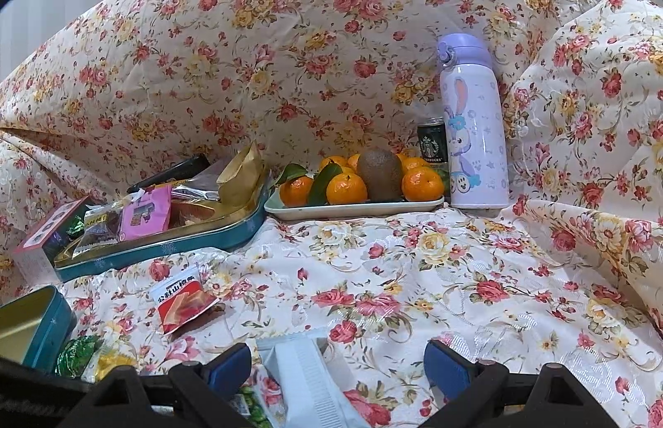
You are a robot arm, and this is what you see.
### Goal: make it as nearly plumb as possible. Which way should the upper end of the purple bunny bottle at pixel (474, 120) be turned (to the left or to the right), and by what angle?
turn it 6 degrees right

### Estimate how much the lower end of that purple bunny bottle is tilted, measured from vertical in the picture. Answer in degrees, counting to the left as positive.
-6

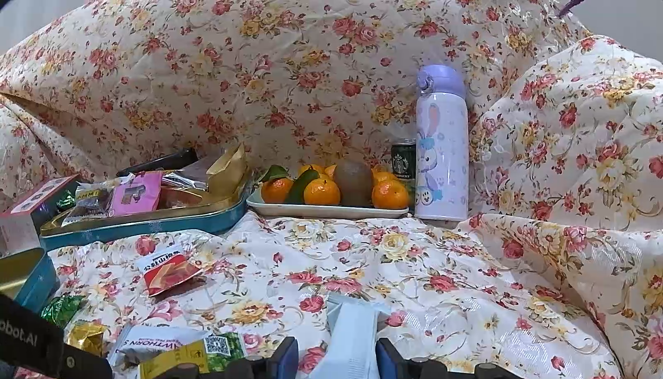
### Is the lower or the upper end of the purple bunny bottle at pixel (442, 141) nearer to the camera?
lower

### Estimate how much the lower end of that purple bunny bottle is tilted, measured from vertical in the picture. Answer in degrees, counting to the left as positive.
1

